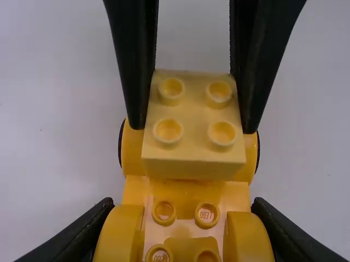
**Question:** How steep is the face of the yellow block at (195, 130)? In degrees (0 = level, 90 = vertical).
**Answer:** 5°

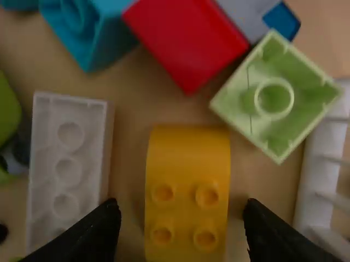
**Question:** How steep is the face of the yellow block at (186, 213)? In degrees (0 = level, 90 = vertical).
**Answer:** 3°

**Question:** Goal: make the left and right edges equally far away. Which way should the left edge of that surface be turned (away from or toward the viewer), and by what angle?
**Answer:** turn it toward the viewer by 5°

